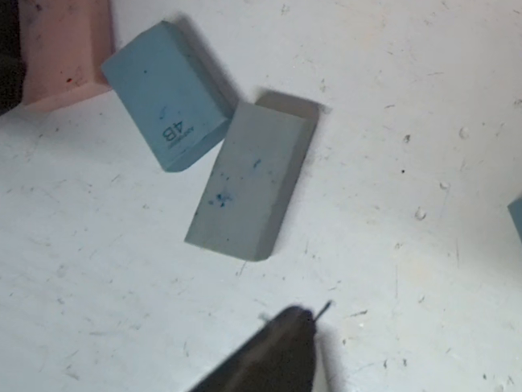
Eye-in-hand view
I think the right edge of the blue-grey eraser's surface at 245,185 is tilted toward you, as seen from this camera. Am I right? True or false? True
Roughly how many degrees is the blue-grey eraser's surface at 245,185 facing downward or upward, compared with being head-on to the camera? 4 degrees upward
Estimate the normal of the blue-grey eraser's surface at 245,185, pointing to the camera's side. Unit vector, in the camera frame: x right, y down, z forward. x=-0.48, y=-0.04, z=-0.88
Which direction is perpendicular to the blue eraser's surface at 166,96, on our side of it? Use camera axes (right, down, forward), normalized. x=-0.49, y=-0.03, z=-0.87
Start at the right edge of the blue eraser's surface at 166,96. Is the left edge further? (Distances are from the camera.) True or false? True
